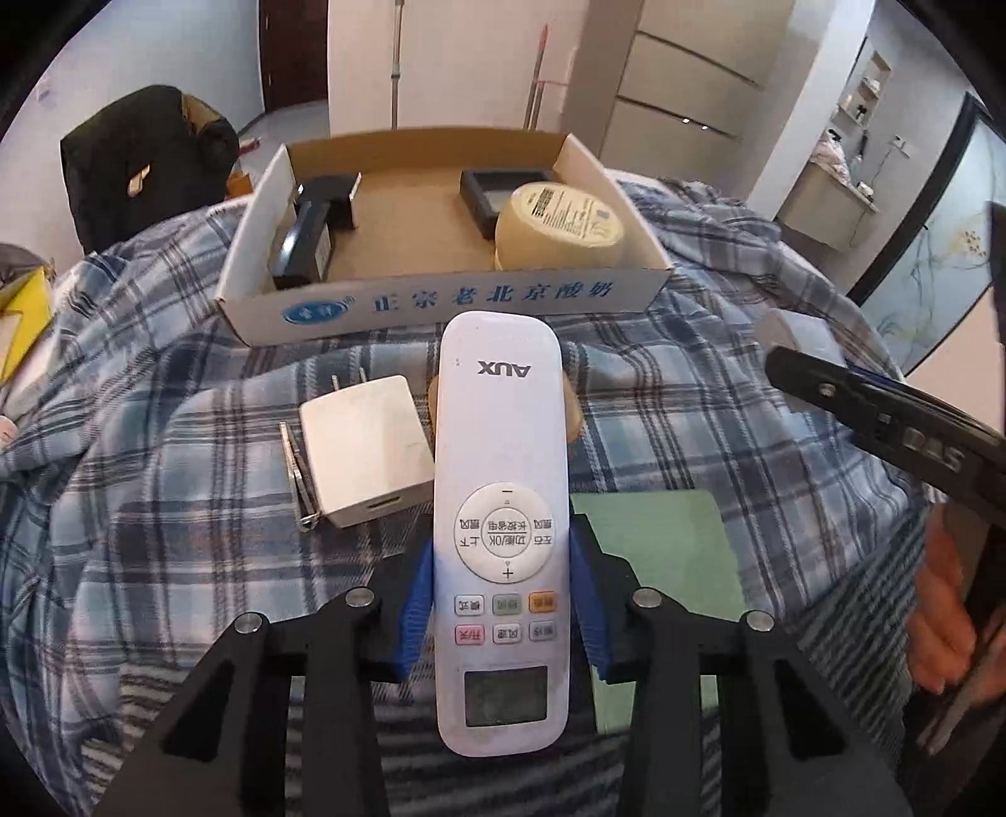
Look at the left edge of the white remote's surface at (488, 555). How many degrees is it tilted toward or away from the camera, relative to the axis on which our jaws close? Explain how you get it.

Normal (right, down, forward): (0.15, -0.33, -0.93)
Line between the fingertips: (1.00, 0.01, 0.01)
Result: 8 degrees toward the camera

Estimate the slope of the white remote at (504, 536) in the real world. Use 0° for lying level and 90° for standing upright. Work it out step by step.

Ends: upper (505, 311); lower (503, 757)
Axis, lower to upper (right, down, forward): (0.01, -0.94, 0.33)
Up: (0.14, -0.53, -0.84)
Result: 13 degrees

